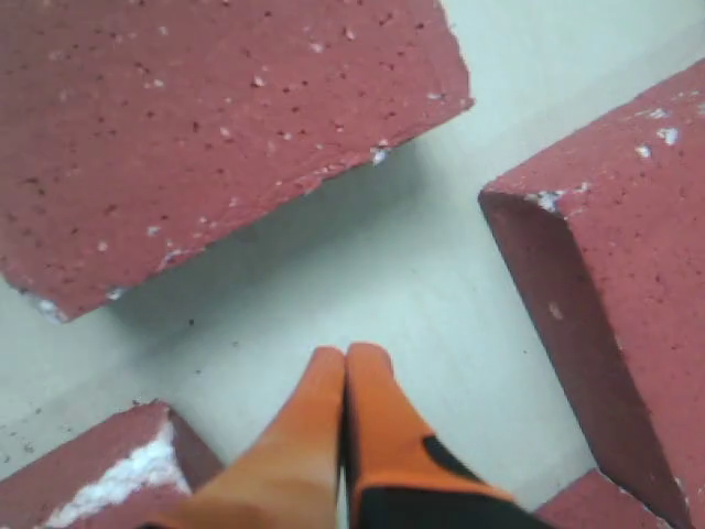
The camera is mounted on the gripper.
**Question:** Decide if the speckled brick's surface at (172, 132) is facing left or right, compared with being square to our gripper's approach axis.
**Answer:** right

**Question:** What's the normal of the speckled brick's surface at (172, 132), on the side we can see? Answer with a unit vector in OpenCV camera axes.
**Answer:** (0.27, 0.14, -0.95)

